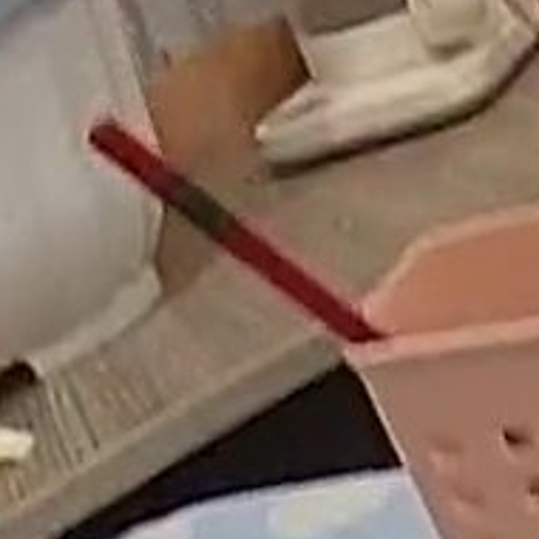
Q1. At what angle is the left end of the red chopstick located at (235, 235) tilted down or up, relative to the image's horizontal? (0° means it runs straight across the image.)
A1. 38° up.

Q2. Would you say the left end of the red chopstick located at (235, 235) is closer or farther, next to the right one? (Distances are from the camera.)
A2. Closer.

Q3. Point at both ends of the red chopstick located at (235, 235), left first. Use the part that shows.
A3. (92, 123) and (380, 347)

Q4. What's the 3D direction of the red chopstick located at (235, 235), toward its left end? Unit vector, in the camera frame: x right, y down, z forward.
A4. (-0.75, -0.57, -0.33)

